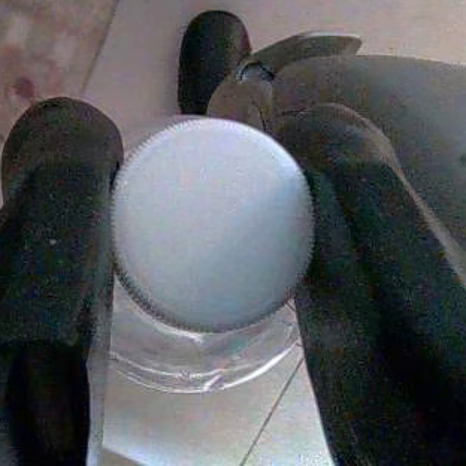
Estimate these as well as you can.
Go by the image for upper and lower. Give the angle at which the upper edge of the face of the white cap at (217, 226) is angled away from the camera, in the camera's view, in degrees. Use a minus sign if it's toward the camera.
-2
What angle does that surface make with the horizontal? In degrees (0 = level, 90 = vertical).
20°
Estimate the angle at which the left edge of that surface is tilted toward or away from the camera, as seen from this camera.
5° toward
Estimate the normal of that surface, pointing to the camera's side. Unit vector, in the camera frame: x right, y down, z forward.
x=0.12, y=0.04, z=-0.99
